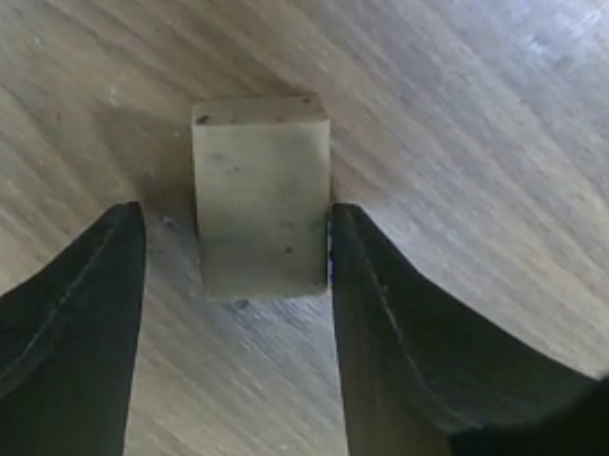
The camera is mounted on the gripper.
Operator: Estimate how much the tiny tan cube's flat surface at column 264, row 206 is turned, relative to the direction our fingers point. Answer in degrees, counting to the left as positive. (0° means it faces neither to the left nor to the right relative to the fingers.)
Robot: 0
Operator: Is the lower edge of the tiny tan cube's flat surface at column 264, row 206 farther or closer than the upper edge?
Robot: farther
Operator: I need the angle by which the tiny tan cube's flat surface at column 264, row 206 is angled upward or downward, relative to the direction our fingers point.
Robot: upward by 29 degrees
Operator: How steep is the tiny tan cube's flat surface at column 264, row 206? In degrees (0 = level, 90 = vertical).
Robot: 2 degrees
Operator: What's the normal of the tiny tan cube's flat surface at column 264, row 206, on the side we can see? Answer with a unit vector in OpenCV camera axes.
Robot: x=0.04, y=0.48, z=-0.87
